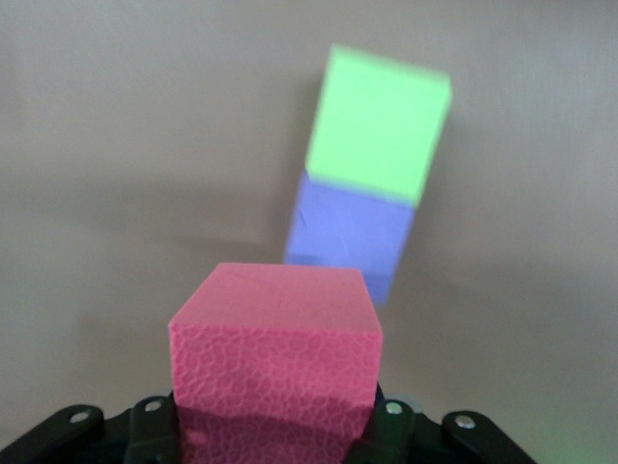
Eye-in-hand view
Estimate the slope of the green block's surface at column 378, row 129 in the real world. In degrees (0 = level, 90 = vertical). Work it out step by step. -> Normal (right, down, forward): [-0.04, 0.22, -0.97]
Up: [-0.04, 0.26, -0.97]
Result: 2°
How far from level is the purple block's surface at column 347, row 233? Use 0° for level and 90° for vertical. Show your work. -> Normal (right, down, forward): [-0.04, 0.28, -0.96]
Up: [-0.04, 0.26, -0.97]
Result: 1°
